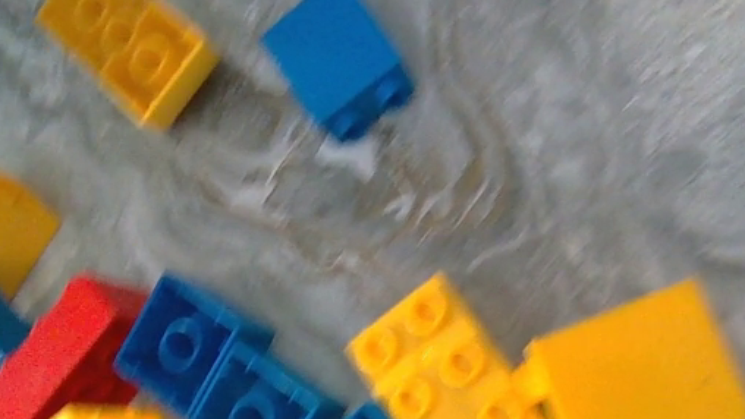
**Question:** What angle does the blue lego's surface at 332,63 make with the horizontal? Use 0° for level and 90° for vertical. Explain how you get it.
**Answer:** Normal (right, down, forward): x=-0.37, y=-0.31, z=-0.88
Up: x=-0.37, y=-0.33, z=-0.87
Result: 1°

